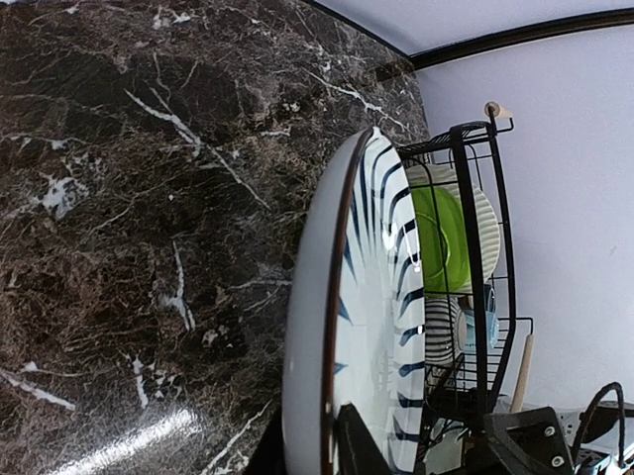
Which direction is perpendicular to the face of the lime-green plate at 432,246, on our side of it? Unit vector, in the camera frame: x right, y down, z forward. x=-0.56, y=0.26, z=-0.79
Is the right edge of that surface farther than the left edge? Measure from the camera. no
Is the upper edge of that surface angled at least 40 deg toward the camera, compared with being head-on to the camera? no
